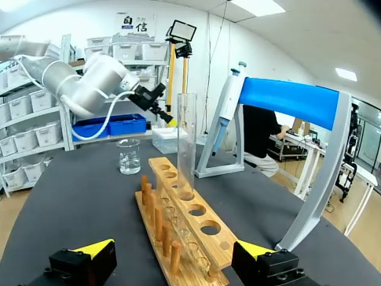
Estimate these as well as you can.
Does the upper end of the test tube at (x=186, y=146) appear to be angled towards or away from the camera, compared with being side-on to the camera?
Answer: towards
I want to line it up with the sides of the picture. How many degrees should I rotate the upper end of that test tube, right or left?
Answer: turn it left by 1 degree
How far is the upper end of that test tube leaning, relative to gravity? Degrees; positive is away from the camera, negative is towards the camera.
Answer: 1
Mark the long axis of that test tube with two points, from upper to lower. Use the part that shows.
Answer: (x=187, y=93) and (x=184, y=199)
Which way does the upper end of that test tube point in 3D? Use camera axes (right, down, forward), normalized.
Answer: x=0.03, y=-0.96, z=-0.26
